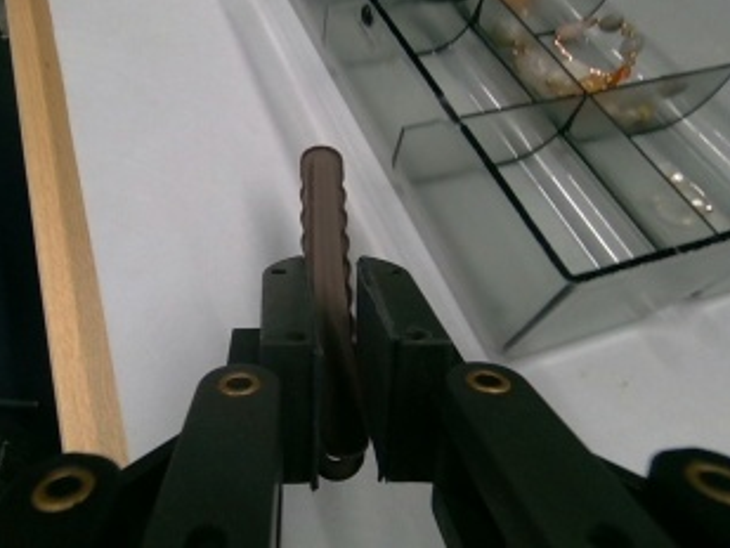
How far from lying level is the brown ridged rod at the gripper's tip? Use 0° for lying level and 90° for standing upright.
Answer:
3°
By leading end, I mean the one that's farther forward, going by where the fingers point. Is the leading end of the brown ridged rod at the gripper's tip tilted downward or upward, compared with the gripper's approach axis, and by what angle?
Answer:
upward by 38°
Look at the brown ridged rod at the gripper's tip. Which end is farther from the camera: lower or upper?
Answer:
the upper end
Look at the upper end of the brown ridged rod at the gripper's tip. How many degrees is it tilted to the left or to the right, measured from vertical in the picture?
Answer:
to the left by 6°
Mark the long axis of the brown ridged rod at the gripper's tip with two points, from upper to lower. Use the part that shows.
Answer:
(x=316, y=147) and (x=351, y=478)
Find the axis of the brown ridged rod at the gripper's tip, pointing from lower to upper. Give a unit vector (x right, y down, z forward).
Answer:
(-0.13, -0.84, 0.54)
